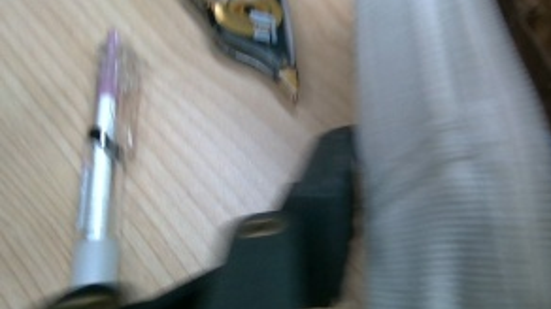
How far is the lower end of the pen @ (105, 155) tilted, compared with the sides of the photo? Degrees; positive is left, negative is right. 7
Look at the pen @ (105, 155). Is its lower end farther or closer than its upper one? closer
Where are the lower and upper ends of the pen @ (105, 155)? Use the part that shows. (90, 285) and (120, 31)
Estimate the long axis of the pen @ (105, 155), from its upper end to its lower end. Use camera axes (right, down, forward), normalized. x=0.10, y=0.86, z=-0.50
